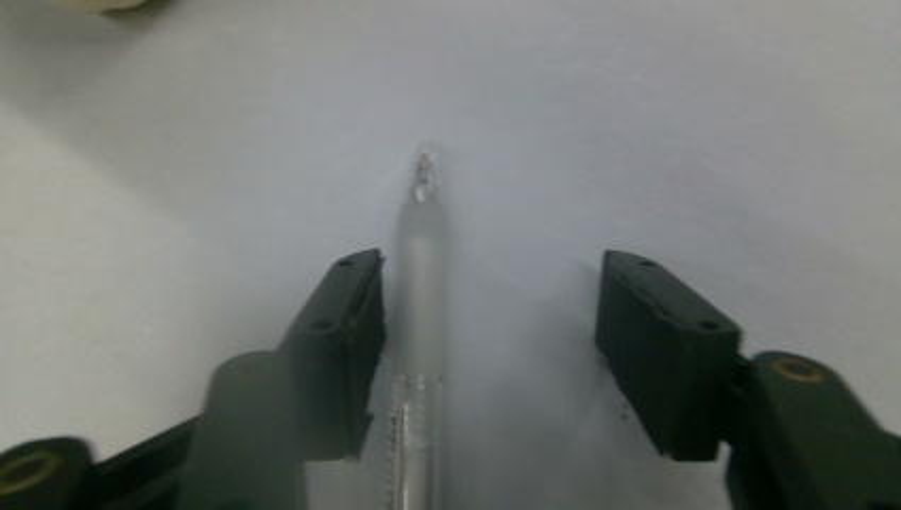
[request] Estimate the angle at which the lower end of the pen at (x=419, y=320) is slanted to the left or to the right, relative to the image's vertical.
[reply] To the left by 1°.
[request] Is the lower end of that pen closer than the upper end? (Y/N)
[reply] Y
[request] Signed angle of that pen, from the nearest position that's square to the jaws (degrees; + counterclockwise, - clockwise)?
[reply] 0
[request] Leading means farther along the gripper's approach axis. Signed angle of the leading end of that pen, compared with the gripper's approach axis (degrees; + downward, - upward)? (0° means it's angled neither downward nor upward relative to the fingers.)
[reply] -55
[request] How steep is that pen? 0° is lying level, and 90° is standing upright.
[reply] 6°.
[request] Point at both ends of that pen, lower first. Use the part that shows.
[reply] (x=415, y=509) and (x=424, y=149)
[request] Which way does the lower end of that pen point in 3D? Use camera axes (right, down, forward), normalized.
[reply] (0.00, 0.96, -0.28)
